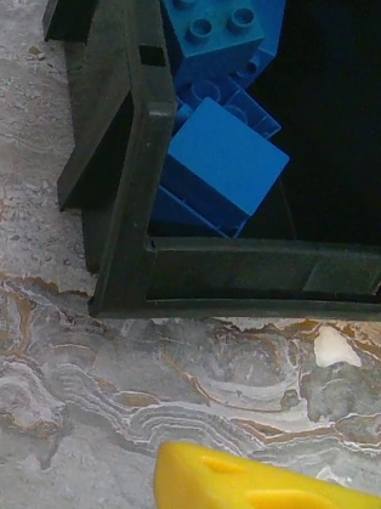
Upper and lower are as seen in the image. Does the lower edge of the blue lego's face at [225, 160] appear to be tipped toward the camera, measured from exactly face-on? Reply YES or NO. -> YES
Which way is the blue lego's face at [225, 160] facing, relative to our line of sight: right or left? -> right
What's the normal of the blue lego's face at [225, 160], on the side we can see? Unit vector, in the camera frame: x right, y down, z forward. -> x=0.43, y=-0.30, z=-0.85
